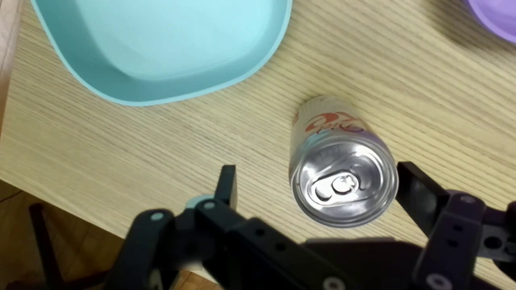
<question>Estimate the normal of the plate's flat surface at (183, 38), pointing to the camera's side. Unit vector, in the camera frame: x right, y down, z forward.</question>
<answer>x=-0.12, y=0.28, z=-0.95</answer>
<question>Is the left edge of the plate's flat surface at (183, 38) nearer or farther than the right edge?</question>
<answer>farther</answer>
